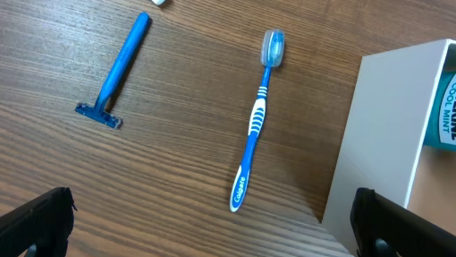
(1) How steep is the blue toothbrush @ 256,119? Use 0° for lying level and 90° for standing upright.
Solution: 1 degree
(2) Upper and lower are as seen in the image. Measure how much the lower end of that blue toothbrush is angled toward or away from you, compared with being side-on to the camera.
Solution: away by 2 degrees
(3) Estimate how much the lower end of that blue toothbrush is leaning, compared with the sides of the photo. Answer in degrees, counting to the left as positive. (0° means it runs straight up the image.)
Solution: 13
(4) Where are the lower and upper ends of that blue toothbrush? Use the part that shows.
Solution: 234,212 and 277,29
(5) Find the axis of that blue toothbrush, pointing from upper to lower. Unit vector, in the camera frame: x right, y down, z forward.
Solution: x=-0.23, y=0.97, z=0.09
